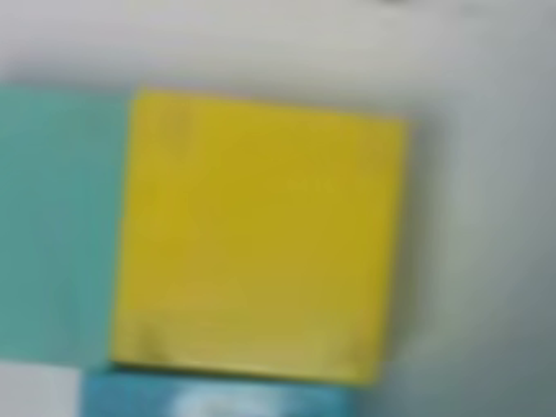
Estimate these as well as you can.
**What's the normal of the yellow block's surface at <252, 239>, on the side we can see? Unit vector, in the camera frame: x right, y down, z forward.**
[-0.11, -0.12, -0.99]

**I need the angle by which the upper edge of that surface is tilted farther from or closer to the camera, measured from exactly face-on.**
farther by 5°

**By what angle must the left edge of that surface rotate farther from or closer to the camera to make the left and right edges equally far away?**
turn it closer to the camera by 8°

